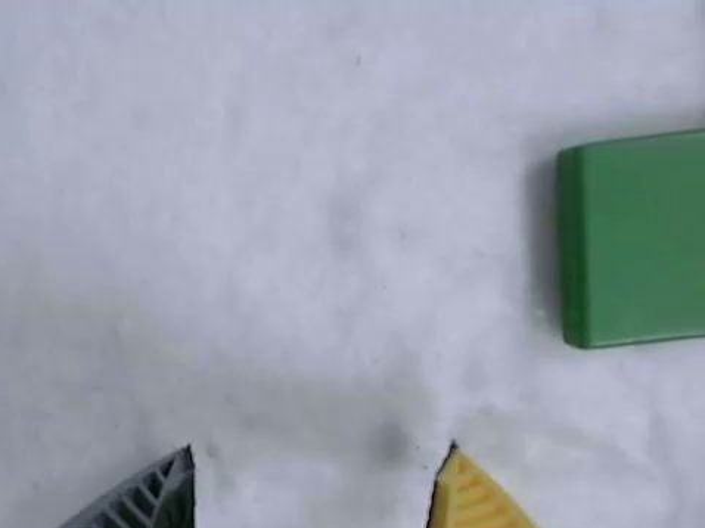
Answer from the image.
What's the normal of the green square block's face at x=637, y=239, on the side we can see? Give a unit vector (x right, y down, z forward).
x=0.12, y=0.08, z=-0.99
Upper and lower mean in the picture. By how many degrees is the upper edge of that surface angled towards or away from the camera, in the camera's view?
Towards by 4°
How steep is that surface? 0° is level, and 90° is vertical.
2°
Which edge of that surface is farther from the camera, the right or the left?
Right
